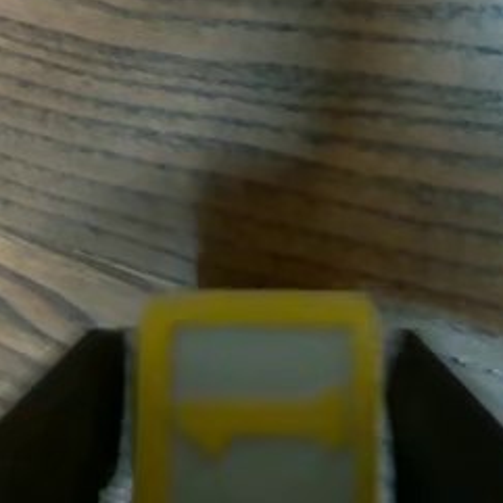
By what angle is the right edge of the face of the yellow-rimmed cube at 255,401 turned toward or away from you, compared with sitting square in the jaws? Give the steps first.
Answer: Normal (right, down, forward): [0.03, -0.01, -1.00]
Line between the fingertips: [1.00, 0.01, 0.03]
Result: 0 degrees
